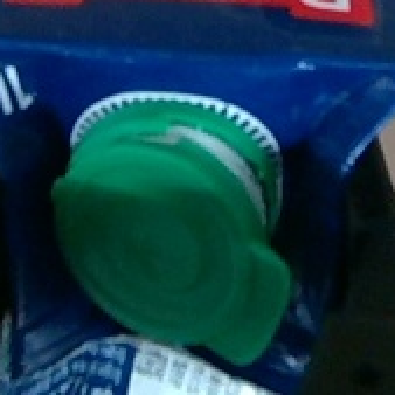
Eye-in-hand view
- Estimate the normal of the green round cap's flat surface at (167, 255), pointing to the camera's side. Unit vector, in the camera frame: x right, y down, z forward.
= x=-0.26, y=0.58, z=-0.77
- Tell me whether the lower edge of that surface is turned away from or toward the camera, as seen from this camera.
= Away from the camera
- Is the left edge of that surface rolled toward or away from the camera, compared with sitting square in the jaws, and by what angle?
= 13° away from the camera
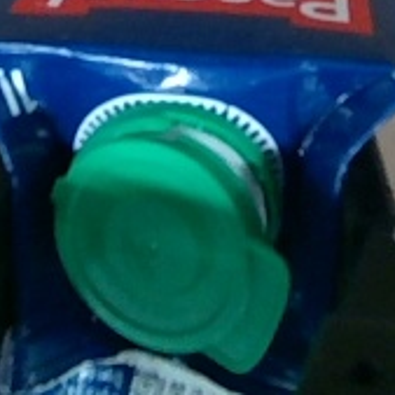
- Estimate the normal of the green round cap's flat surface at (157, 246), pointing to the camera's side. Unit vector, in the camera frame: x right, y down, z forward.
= x=-0.26, y=0.47, z=-0.84
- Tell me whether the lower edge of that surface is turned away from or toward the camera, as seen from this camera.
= Away from the camera
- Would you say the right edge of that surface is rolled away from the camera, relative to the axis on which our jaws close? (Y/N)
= N
